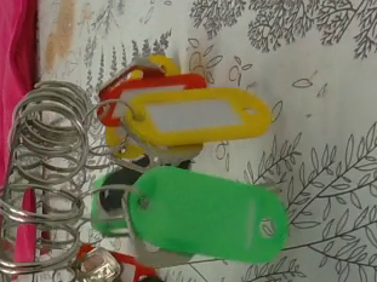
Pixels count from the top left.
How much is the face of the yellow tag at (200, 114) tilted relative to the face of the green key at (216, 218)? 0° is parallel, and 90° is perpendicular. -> 25°
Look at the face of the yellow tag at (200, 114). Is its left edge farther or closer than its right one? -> Closer
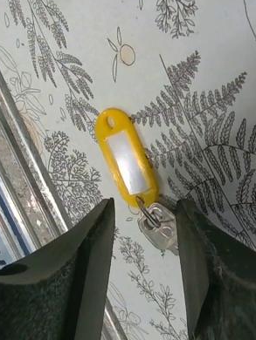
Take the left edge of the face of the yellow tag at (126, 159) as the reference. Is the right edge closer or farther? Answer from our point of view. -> Closer
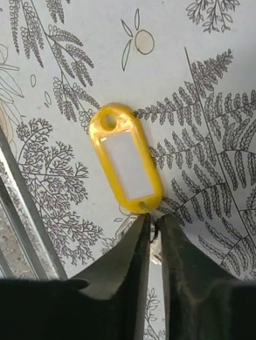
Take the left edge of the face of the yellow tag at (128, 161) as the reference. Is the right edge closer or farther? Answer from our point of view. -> Closer
